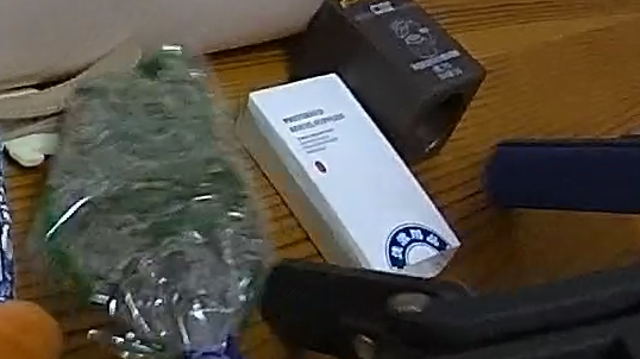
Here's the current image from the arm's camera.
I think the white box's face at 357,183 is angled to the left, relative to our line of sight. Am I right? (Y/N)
N
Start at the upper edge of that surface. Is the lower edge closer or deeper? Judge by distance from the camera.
Closer.
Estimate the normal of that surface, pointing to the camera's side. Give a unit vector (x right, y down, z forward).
x=0.38, y=-0.64, z=-0.66
